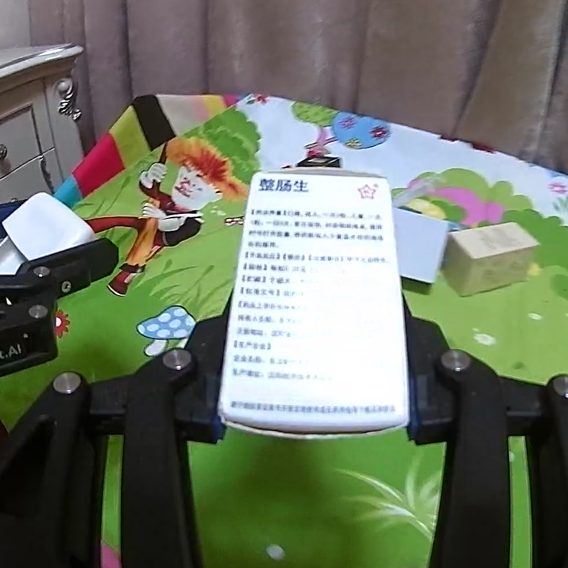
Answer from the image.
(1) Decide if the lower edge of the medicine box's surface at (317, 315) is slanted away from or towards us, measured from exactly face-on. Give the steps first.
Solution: Normal (right, down, forward): x=-0.04, y=-0.38, z=-0.92
Result: Towards us.
